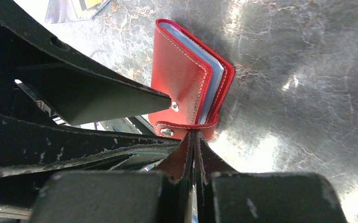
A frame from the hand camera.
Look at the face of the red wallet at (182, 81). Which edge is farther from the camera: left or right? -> left
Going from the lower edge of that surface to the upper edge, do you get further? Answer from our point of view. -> no
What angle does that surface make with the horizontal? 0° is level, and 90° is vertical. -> 4 degrees
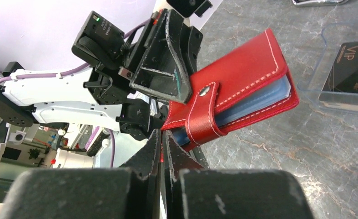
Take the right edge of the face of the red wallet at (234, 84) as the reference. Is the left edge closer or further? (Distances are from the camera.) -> further
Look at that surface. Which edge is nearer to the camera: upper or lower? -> lower
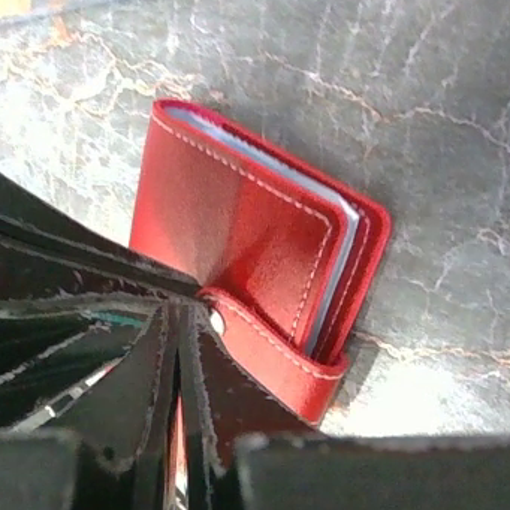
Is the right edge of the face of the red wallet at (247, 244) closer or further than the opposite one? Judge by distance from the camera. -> closer
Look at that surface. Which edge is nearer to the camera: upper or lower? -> upper
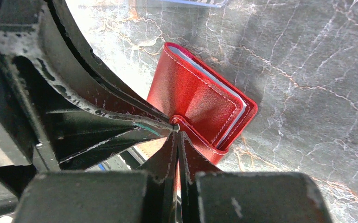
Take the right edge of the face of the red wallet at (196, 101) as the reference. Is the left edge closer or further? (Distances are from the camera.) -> further
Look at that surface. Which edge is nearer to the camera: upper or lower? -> upper
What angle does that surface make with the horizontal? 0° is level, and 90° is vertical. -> 3 degrees
